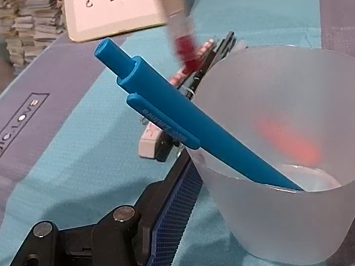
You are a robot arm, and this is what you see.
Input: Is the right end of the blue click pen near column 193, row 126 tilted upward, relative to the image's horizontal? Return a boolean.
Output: False
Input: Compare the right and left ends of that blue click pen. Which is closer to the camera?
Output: Left
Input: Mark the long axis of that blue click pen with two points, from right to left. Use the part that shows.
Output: column 297, row 198 and column 97, row 46
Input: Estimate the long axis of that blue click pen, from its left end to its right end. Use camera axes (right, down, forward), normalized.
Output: x=0.72, y=0.50, z=0.48
